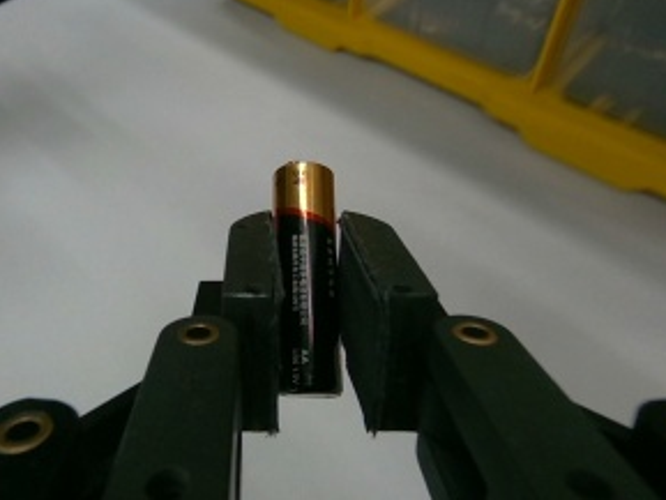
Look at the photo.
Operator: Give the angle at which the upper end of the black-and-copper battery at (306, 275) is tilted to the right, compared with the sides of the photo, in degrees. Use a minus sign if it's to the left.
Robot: -3
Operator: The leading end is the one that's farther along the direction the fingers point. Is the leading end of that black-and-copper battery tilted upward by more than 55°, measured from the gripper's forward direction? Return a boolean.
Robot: false
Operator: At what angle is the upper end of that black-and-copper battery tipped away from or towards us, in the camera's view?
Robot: away from us by 22°
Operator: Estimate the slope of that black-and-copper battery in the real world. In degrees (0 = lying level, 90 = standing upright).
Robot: 11°
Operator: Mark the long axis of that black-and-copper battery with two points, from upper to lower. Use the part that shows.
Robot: (301, 161) and (312, 395)
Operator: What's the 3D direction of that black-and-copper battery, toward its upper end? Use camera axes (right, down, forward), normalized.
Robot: x=-0.07, y=-0.92, z=0.40
